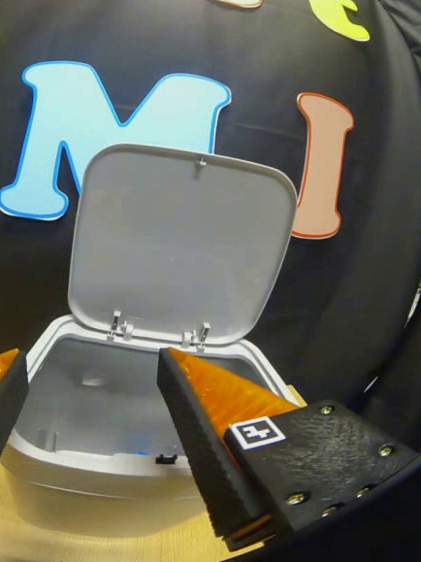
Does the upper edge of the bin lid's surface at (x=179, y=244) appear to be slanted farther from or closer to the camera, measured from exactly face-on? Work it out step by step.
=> Normal (right, down, forward): x=0.18, y=0.39, z=-0.90
Result: closer to the camera
